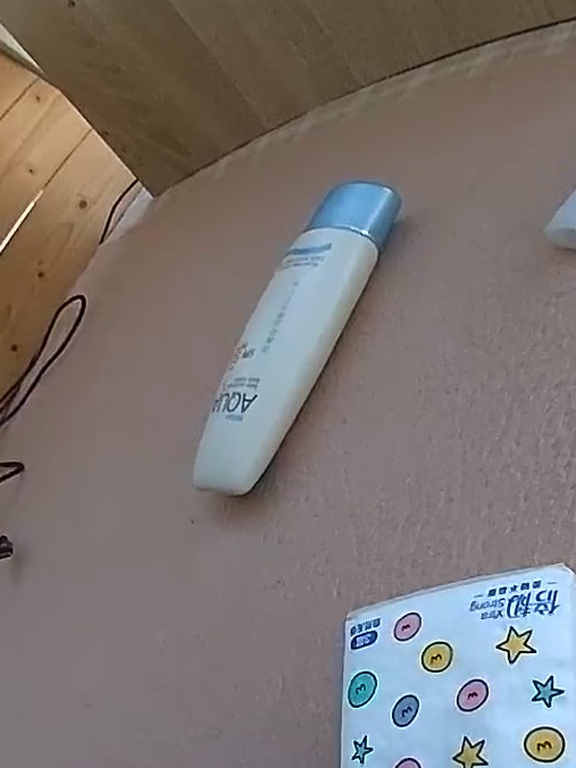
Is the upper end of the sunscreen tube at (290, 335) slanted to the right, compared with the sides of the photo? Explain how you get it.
Ends: upper (375, 180); lower (217, 497)
Result: Yes

